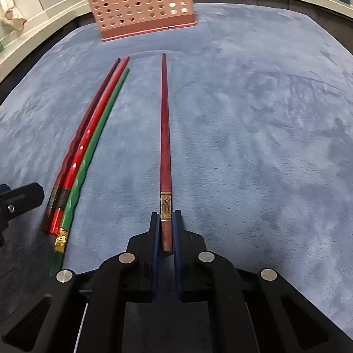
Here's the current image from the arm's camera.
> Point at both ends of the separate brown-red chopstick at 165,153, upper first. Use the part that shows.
163,53 and 167,254
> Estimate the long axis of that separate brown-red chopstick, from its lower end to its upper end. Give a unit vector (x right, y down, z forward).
(-0.04, -0.87, 0.49)
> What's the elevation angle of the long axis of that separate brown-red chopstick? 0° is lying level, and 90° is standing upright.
1 deg
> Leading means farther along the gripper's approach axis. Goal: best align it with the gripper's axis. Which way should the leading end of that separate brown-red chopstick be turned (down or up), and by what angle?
turn it 43 deg down
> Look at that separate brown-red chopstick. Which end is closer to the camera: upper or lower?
lower
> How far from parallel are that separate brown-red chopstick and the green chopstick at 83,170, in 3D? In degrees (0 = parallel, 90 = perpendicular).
8 deg
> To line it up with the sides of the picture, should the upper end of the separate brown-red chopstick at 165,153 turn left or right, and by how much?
turn it 1 deg right
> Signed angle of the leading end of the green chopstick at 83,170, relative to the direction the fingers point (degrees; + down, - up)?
-45
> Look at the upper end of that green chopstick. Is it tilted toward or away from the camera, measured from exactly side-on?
away
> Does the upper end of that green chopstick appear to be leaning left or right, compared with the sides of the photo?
right
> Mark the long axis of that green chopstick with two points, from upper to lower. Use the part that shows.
128,68 and 53,276
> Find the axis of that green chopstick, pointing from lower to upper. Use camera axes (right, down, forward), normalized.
(0.11, -0.87, 0.48)
